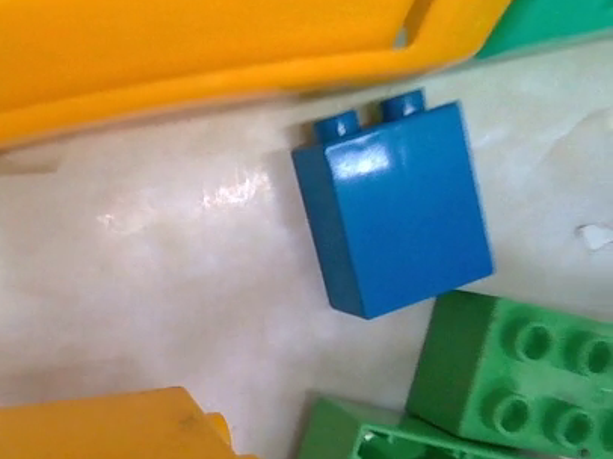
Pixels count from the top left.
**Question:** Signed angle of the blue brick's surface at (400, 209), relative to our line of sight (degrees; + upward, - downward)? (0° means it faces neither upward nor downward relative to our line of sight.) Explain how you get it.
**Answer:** Normal (right, down, forward): [0.42, 0.03, -0.91]
Result: -1

